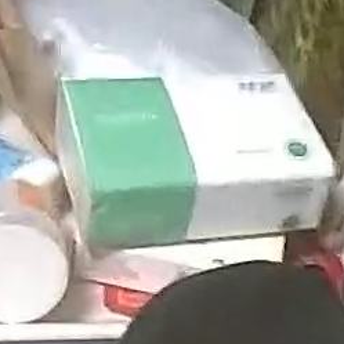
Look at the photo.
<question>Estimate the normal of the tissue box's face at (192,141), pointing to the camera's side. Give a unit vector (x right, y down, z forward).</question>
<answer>x=0.13, y=-0.72, z=-0.68</answer>
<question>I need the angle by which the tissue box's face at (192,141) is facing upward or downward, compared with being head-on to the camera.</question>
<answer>upward by 48°</answer>
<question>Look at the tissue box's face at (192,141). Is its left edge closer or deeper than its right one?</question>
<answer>closer</answer>
